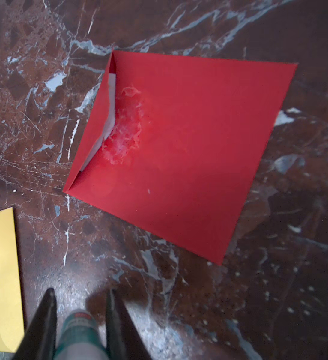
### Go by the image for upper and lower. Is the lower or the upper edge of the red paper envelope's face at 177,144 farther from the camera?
The upper edge

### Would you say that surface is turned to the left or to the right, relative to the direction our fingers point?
To the left

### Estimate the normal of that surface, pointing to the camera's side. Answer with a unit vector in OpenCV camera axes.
[-0.04, -0.13, -0.99]

